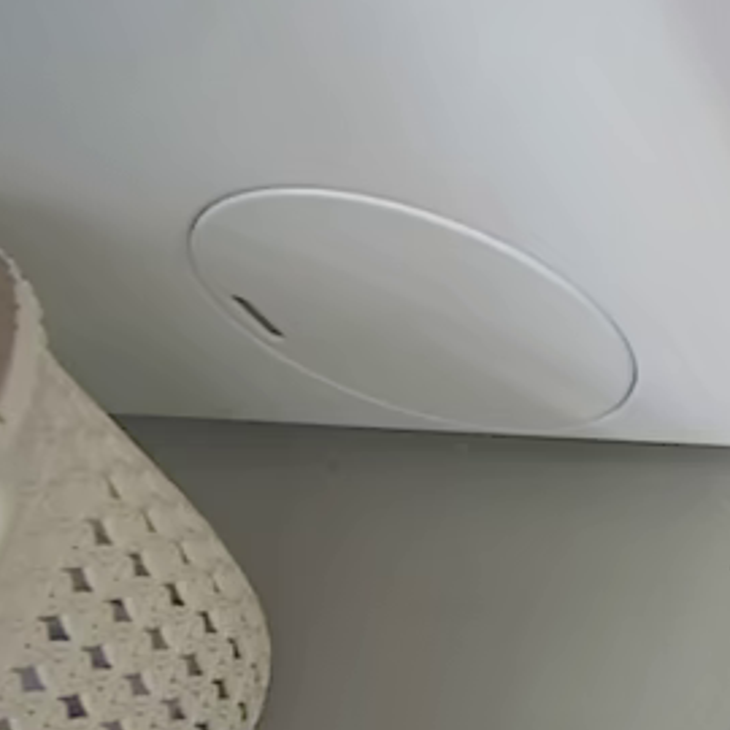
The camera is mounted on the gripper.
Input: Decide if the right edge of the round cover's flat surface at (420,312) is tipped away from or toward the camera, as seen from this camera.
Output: toward
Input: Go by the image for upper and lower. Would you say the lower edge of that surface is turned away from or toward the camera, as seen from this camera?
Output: away
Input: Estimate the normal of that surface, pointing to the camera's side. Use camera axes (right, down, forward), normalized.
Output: [-0.36, 0.83, -0.42]
